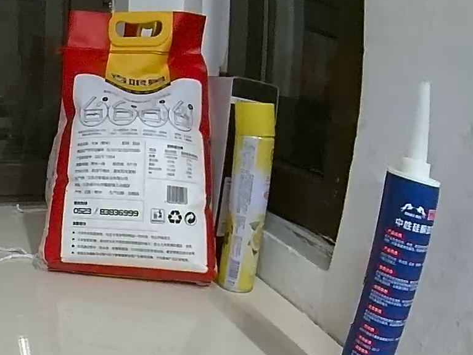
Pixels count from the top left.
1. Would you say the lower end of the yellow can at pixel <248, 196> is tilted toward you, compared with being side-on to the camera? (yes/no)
No.
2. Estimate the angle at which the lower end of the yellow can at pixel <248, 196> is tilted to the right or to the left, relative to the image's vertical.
6 deg left.
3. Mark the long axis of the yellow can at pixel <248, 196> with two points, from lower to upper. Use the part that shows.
<235, 291> and <256, 101>
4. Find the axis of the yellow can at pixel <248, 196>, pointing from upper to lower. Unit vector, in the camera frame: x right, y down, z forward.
x=-0.12, y=0.99, z=0.12
